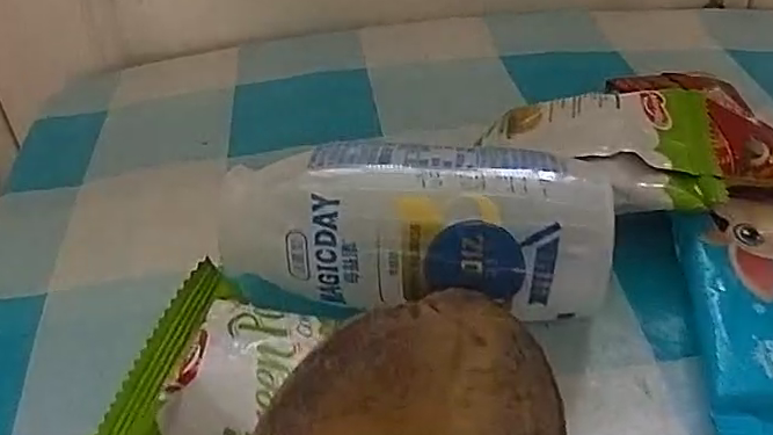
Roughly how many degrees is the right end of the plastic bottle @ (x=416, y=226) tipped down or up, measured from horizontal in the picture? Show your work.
Ends: right (x=613, y=225); left (x=219, y=232)
Result: Up by 1°.
